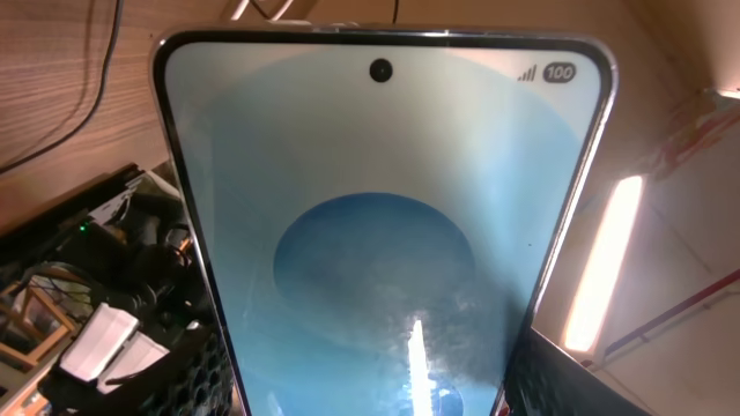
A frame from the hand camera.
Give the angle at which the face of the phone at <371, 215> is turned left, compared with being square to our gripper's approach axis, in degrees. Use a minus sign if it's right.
1

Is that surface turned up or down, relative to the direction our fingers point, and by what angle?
1 deg down

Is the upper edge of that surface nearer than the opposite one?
yes

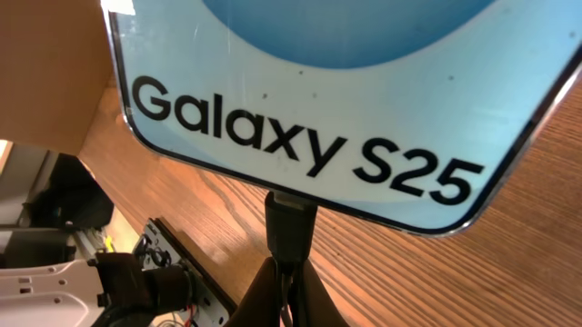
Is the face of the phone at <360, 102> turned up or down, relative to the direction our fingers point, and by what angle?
3 deg down

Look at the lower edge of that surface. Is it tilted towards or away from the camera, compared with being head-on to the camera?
away from the camera

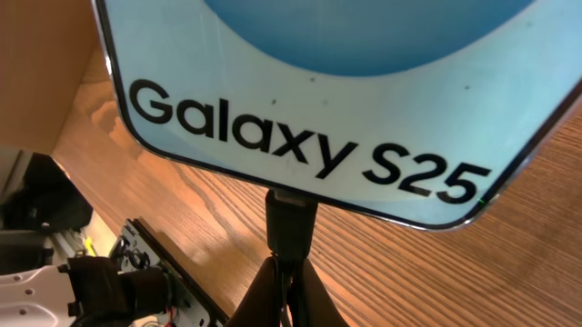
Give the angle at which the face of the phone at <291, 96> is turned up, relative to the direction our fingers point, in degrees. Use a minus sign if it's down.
-10

